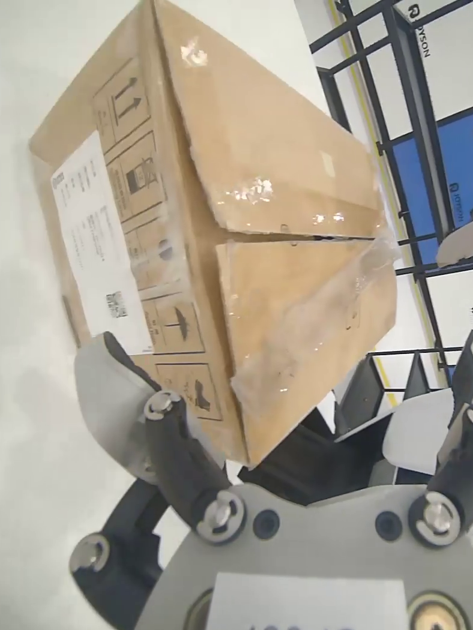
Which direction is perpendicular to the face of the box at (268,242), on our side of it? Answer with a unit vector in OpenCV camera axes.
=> (0.68, -0.07, -0.73)
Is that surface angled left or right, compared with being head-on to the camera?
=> right
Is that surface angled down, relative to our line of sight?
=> no
